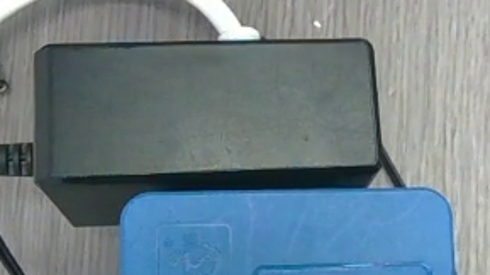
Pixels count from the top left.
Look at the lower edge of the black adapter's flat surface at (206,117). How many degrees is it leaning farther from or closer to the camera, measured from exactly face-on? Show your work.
Normal (right, down, forward): [0.04, -0.32, -0.95]
Result: 20 degrees closer.
